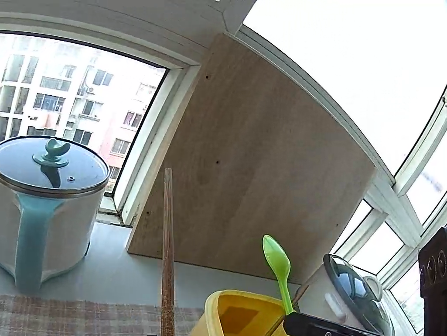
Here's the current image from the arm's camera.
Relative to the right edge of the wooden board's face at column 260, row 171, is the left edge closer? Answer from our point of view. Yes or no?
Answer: yes
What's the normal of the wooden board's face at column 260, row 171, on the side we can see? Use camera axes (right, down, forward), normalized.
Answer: (0.45, 0.31, -0.84)
